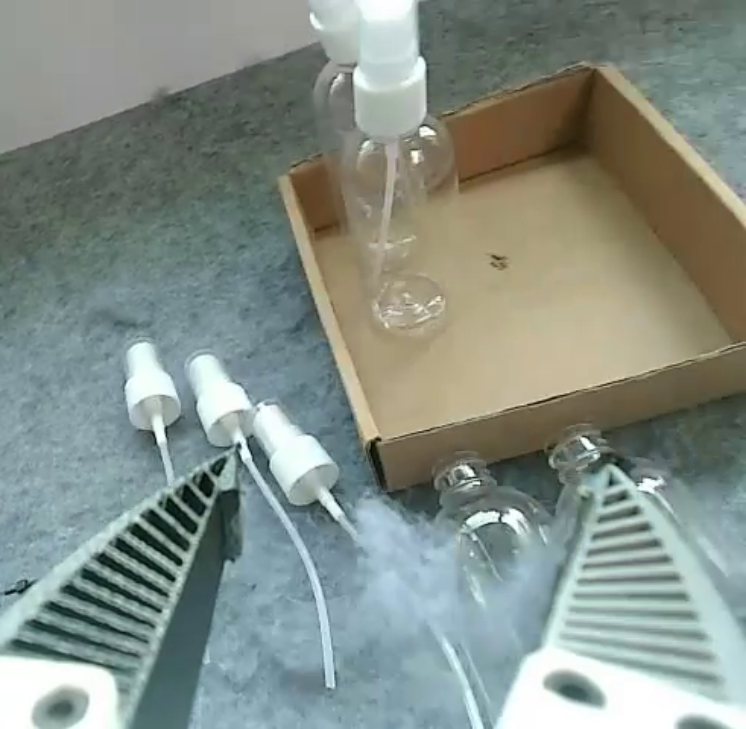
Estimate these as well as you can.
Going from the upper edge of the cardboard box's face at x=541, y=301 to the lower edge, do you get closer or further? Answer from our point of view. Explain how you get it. Normal (right, down, forward): x=-0.13, y=-0.55, z=-0.82
Result: Closer.
